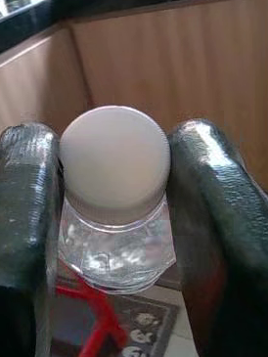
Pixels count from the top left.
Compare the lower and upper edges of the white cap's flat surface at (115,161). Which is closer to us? lower
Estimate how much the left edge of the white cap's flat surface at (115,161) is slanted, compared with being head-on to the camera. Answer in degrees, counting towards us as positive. -4
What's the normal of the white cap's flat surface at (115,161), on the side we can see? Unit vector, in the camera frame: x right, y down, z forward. x=-0.02, y=-0.19, z=-0.98
